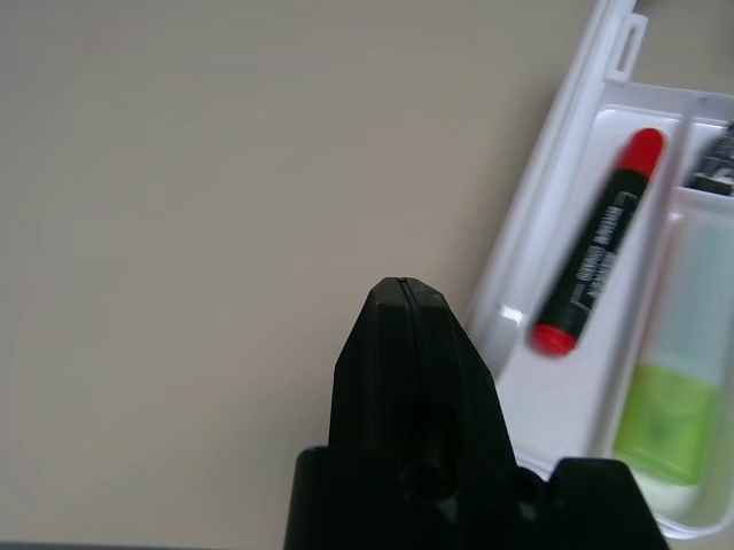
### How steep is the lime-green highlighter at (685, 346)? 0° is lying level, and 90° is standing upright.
6 degrees

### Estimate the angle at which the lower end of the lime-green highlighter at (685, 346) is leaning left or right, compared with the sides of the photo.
12 degrees left

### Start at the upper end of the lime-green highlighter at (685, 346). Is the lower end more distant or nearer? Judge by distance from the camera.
nearer

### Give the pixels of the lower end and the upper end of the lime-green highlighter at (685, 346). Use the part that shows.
(656, 478) and (714, 215)

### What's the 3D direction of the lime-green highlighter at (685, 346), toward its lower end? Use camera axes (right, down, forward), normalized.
x=-0.49, y=0.75, z=-0.44

